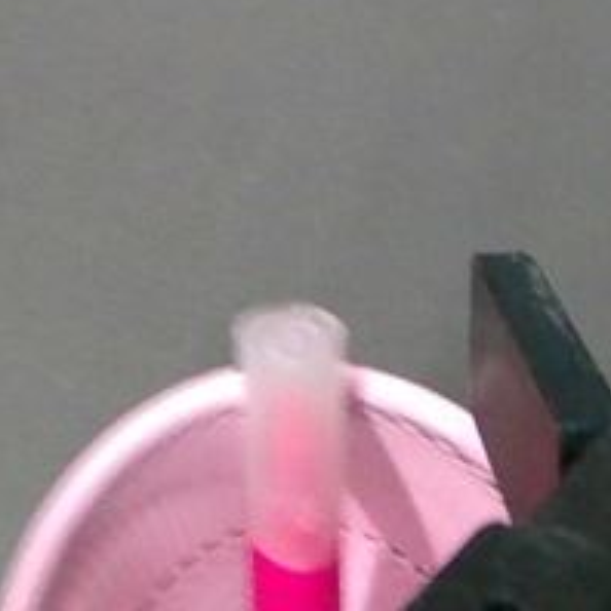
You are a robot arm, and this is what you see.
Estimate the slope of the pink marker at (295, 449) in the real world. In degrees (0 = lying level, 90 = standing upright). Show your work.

Ends: lower (299, 609); upper (291, 304)
Axis, upper to lower (right, down, forward): x=0.01, y=0.83, z=0.56
Up: x=0.02, y=-0.33, z=-0.94
Result: 54°

